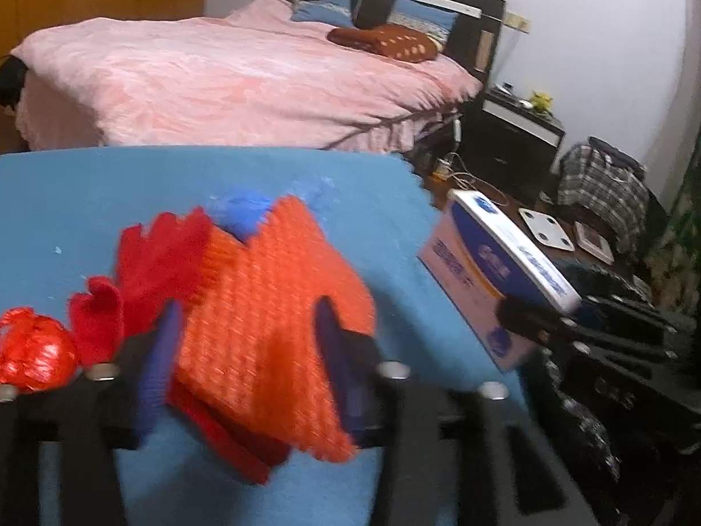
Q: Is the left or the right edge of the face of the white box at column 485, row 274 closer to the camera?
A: The right edge
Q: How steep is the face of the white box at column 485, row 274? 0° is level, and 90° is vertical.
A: 82°
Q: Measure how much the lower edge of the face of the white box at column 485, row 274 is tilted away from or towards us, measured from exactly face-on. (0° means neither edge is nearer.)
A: 7° away from us
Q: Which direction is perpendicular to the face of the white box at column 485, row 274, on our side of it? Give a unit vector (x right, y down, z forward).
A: (-0.80, 0.06, -0.59)
